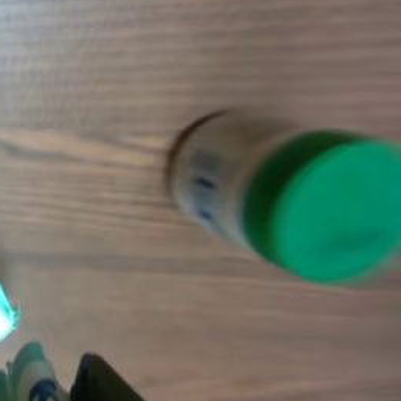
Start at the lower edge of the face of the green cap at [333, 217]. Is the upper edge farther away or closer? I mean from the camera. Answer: closer
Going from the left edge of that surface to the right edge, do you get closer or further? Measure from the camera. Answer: further
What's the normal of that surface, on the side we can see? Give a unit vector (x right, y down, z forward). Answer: (0.53, 0.29, -0.80)
